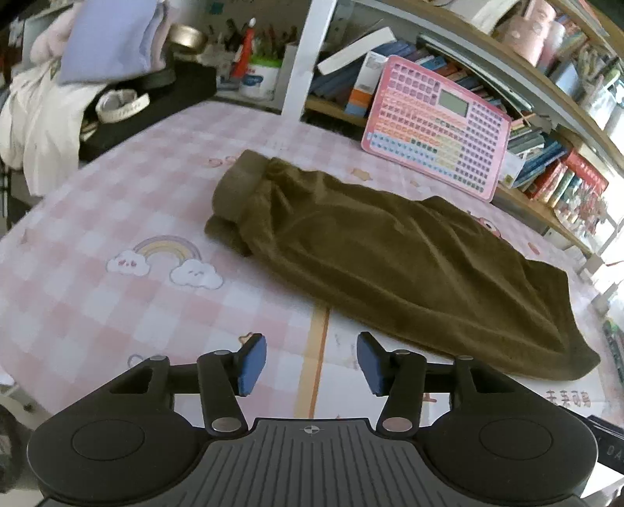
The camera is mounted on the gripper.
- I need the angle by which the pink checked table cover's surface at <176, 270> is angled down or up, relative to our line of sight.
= Up by 41°
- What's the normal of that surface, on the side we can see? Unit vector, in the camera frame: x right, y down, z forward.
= [0.27, -0.70, -0.67]
